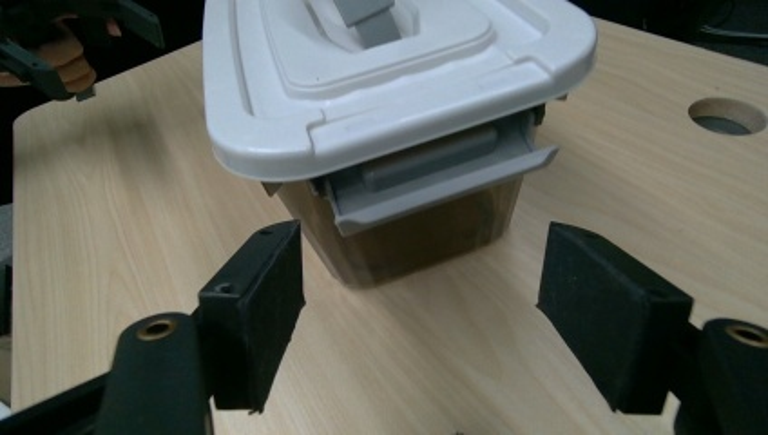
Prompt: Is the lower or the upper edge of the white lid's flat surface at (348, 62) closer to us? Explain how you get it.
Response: Normal (right, down, forward): (-0.14, -0.63, -0.76)
Result: Lower

